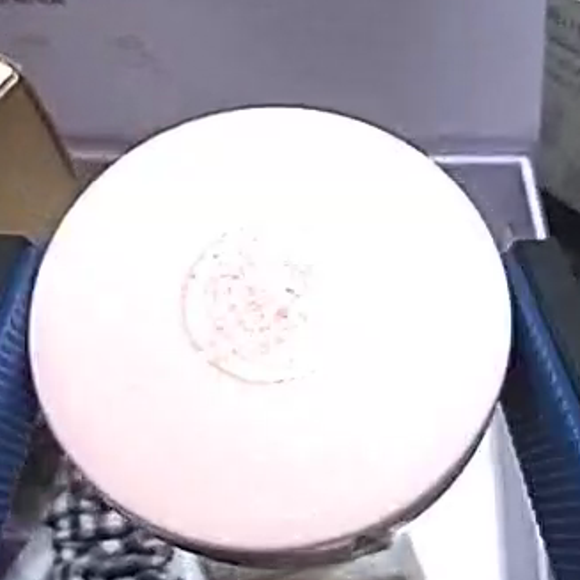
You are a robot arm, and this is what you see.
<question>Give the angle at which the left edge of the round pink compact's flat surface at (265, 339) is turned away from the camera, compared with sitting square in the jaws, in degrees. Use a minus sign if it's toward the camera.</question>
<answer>4</answer>
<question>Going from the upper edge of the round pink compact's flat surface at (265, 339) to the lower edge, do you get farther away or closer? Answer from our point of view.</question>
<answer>Closer.</answer>
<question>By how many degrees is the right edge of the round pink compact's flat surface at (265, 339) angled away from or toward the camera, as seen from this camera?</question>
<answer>Toward the camera by 4 degrees.</answer>
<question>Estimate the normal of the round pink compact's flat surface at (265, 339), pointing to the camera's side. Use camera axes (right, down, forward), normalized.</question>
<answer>[-0.05, -0.38, -0.92]</answer>
